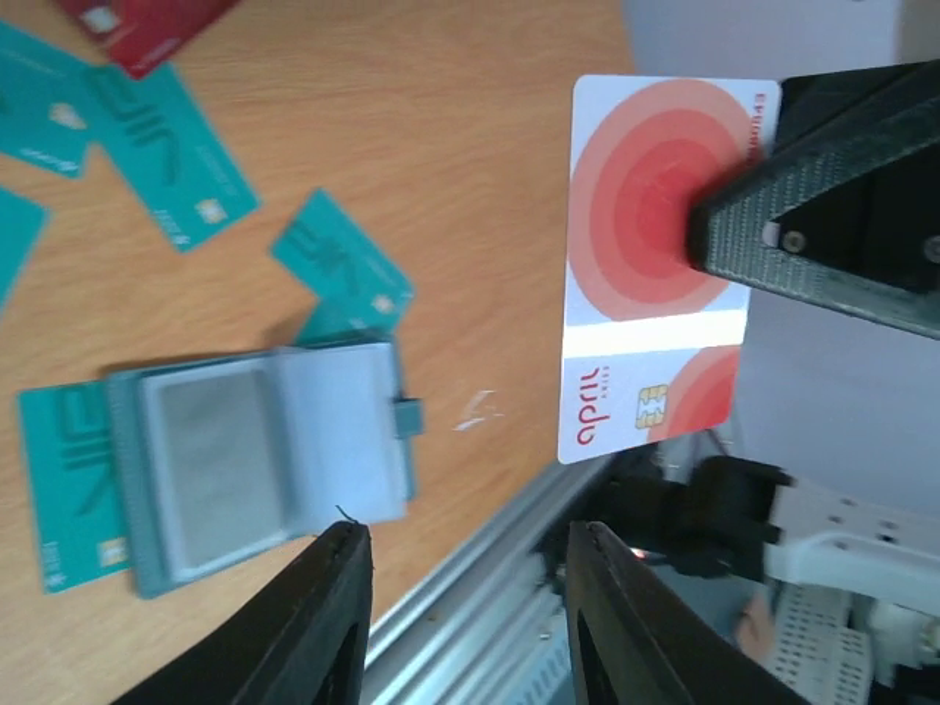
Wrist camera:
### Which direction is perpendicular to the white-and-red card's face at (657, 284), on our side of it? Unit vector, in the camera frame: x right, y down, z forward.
x=0.29, y=0.30, z=-0.91

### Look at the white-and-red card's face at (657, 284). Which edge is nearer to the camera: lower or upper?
Upper

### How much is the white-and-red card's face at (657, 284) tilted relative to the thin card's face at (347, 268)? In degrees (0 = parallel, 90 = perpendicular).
33°

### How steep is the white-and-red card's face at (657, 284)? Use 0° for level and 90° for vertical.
33°

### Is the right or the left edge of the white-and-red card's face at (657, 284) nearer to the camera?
Left

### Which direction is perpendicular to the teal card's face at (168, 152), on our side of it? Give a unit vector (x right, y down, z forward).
x=0.71, y=-0.03, z=-0.70

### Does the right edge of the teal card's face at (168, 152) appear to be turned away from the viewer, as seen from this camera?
Yes

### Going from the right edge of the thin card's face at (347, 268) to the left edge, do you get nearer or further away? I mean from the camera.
Nearer

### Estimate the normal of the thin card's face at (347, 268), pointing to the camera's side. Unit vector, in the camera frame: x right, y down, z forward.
x=0.71, y=-0.03, z=-0.70

